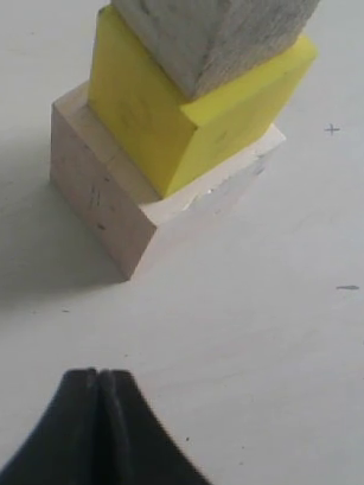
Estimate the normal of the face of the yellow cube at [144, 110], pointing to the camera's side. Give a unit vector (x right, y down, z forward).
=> x=-0.76, y=0.52, z=-0.40
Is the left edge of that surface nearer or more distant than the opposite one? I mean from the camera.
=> more distant
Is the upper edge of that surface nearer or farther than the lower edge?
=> nearer
